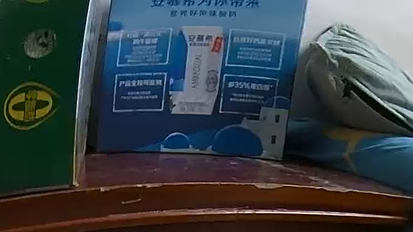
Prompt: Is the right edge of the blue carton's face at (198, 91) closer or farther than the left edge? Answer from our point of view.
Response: Closer

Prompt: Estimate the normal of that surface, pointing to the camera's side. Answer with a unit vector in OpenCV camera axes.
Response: (-0.13, -0.02, -0.99)

